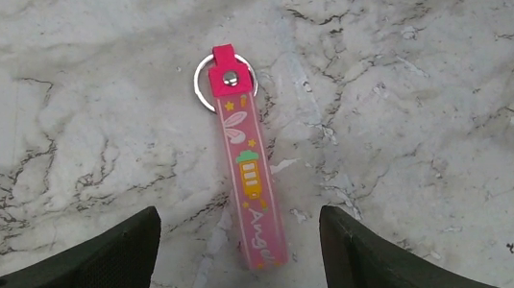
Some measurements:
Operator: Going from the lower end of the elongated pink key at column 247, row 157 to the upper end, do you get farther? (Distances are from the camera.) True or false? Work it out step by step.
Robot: Ends: upper column 222, row 45; lower column 271, row 266
Axis, lower to upper (right, down, forward): [-0.21, -0.95, 0.23]
Result: true
